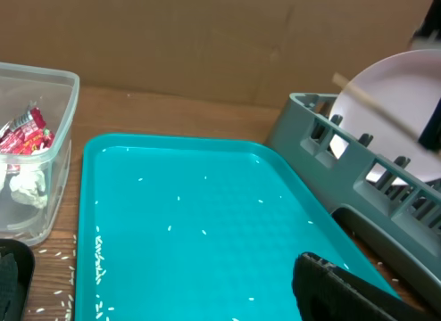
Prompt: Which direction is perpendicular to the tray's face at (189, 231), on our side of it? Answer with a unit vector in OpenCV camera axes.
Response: (0.29, -0.80, -0.53)

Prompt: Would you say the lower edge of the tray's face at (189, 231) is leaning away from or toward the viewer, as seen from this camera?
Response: Toward.

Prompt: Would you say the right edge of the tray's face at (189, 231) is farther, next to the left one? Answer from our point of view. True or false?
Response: True.

